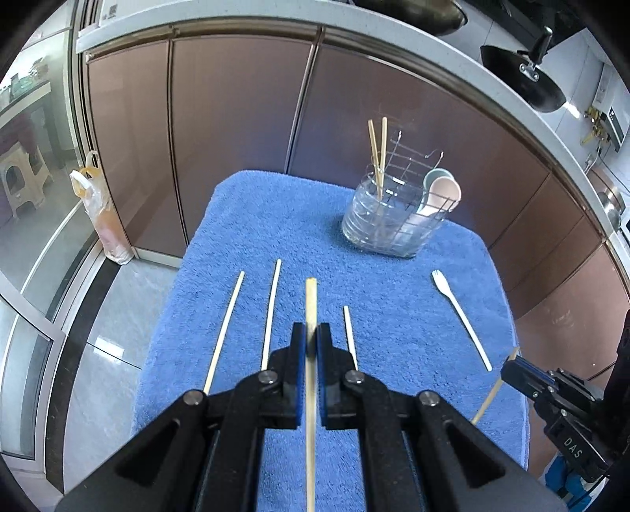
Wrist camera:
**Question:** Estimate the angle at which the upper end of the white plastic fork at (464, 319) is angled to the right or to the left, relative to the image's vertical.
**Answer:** left by 30 deg

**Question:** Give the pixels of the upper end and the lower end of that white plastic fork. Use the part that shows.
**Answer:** (433, 270) and (491, 370)

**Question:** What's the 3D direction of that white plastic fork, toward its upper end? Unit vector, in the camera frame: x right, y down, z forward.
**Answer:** x=-0.42, y=-0.78, z=0.47

